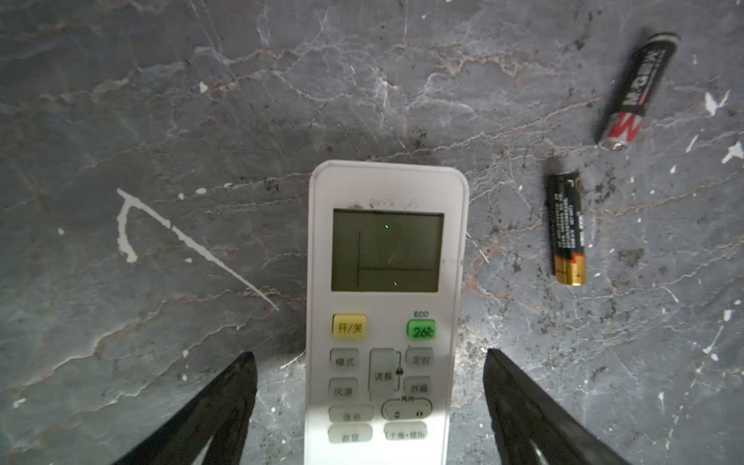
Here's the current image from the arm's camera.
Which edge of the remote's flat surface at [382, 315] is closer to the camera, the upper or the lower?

upper

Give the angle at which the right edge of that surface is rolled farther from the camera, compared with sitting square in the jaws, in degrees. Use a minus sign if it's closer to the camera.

5

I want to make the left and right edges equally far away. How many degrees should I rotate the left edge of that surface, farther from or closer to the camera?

turn it farther from the camera by 9°

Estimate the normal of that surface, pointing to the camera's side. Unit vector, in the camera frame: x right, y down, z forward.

(0.10, 0.17, -0.98)

